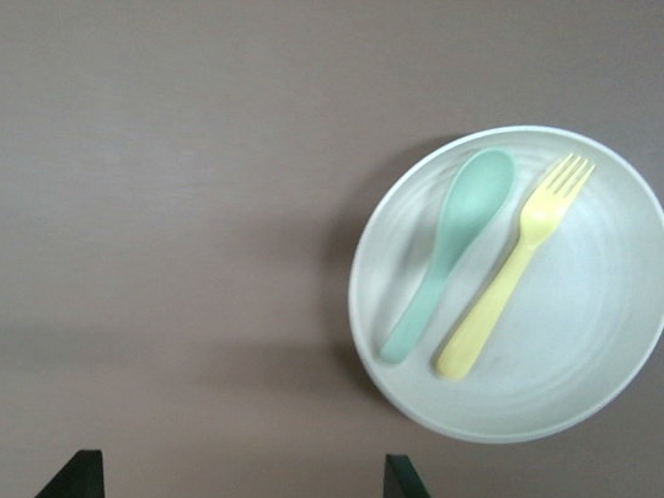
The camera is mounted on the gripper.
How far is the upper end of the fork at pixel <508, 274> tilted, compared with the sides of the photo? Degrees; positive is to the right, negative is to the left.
30
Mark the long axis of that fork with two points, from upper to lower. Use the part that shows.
<578, 155> and <447, 379>
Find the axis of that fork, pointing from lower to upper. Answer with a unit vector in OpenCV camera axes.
[0.45, -0.89, -0.03]
